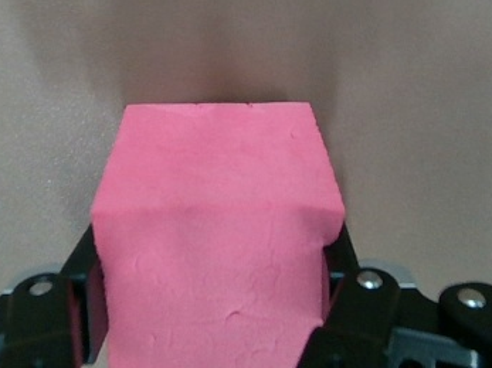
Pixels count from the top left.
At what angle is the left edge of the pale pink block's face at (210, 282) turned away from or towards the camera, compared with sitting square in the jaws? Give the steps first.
Normal (right, down, forward): (0.10, 0.39, -0.91)
Line between the fingertips: (1.00, -0.01, -0.01)
Result: Towards by 6 degrees
